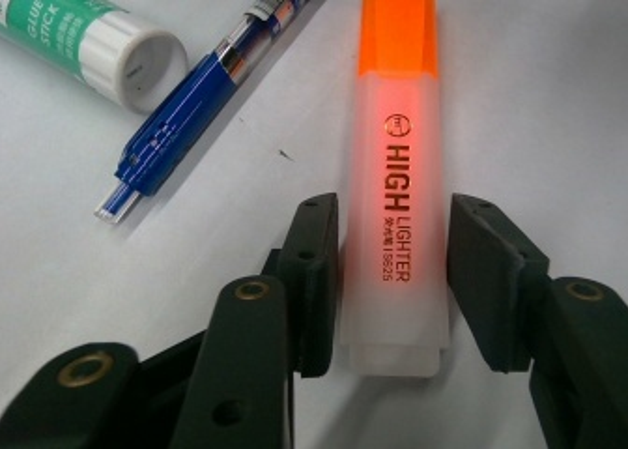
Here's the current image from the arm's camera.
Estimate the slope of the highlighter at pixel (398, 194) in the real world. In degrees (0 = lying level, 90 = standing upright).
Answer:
4°
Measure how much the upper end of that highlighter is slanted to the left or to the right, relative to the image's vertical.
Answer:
right by 3°
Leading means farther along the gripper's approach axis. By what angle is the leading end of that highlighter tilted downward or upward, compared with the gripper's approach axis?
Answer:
up by 56°
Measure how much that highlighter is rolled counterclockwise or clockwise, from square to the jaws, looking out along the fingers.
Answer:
CW by 4°
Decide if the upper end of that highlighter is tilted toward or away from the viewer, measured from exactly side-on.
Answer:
away
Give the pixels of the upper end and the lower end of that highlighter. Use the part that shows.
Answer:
(406, 0) and (389, 376)
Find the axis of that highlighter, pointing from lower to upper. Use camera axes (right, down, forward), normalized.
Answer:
(0.10, -0.96, 0.26)
